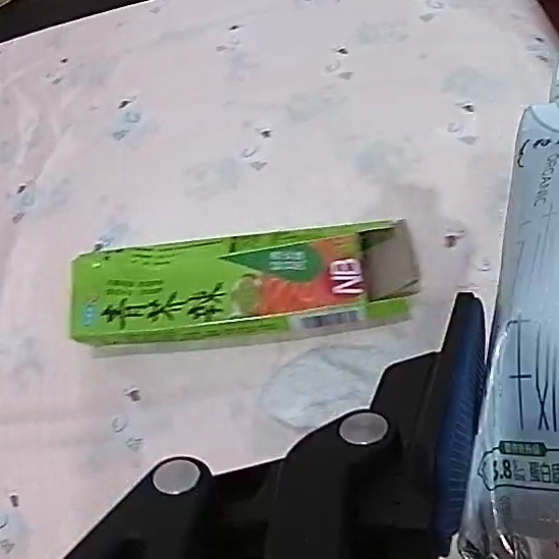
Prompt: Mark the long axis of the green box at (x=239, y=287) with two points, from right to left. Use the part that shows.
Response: (x=416, y=262) and (x=65, y=306)

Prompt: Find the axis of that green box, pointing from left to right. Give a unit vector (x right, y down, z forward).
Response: (0.97, -0.14, -0.18)

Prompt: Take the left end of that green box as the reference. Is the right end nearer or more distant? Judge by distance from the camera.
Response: nearer

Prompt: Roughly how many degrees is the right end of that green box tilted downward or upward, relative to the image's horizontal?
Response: 7 degrees upward

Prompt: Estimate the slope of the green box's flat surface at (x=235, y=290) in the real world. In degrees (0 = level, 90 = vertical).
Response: 7 degrees

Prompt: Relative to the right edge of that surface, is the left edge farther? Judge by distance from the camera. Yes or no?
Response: yes

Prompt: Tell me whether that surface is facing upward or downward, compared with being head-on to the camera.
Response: upward

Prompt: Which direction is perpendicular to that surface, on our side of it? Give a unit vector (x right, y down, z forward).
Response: (-0.25, -0.60, -0.76)

